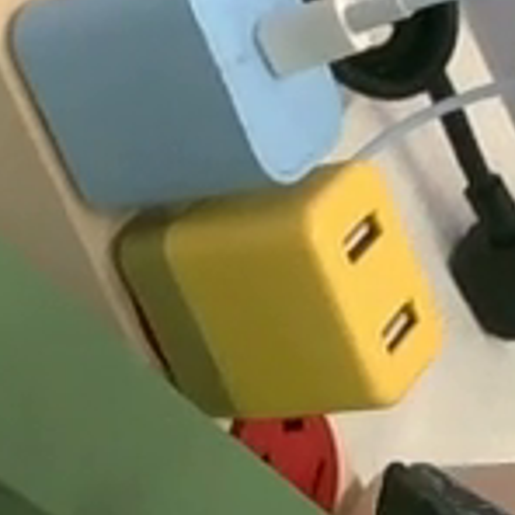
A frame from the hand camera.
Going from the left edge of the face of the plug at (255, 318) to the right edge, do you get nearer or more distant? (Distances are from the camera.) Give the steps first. Normal (right, down, forward): [-0.49, 0.49, -0.72]
Result: nearer
